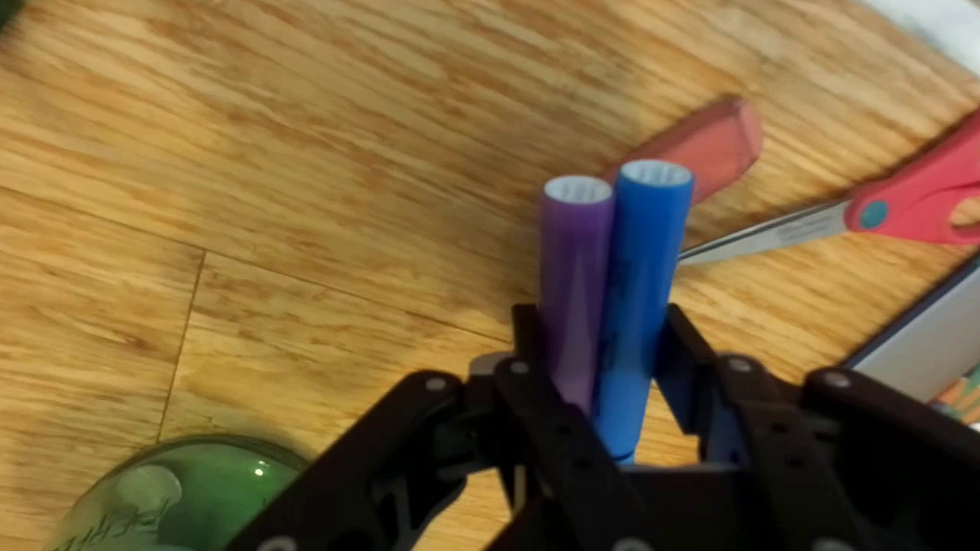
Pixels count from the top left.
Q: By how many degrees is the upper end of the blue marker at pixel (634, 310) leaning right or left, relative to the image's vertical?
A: 10° right.
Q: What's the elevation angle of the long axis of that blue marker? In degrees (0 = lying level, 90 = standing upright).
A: 5°.
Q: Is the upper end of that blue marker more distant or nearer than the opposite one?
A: Nearer.
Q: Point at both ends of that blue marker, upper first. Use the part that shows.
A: (659, 161) and (609, 460)
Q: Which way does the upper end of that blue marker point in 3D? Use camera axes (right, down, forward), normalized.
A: x=0.01, y=-0.87, z=-0.50
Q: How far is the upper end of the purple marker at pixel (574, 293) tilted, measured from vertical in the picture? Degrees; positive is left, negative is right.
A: -2
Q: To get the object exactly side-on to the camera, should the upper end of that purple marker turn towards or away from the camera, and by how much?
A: Turn it 35° away from the camera.
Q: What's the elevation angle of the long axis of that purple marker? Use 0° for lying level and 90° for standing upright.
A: 5°.
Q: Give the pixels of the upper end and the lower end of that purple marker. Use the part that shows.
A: (578, 175) and (569, 413)
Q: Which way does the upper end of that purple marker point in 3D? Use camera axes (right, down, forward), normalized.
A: x=-0.05, y=-0.86, z=-0.52
